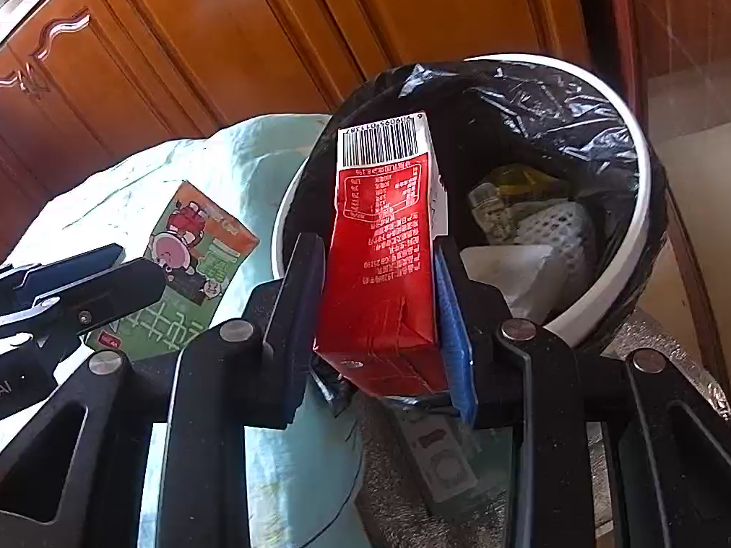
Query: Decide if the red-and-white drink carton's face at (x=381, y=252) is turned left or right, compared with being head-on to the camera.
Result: left
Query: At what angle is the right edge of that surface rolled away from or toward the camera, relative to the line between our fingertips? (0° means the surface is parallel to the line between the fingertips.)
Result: toward the camera by 16 degrees
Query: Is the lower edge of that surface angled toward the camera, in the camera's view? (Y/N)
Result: Y
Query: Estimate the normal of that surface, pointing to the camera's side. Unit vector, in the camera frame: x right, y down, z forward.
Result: x=-0.28, y=-0.47, z=-0.83
